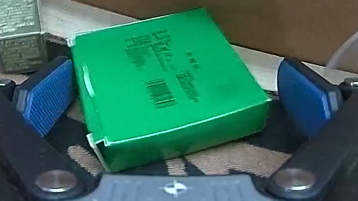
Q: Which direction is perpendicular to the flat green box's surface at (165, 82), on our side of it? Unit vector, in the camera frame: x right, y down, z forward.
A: (0.02, -0.59, -0.81)
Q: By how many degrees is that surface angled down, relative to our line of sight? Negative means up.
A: -38
